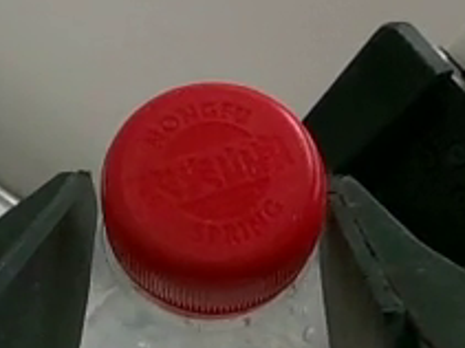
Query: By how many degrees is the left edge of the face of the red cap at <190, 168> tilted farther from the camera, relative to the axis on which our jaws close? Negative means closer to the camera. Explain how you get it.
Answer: Normal (right, down, forward): (0.05, -0.36, -0.93)
Line between the fingertips: (1.00, -0.01, 0.00)
Result: -3
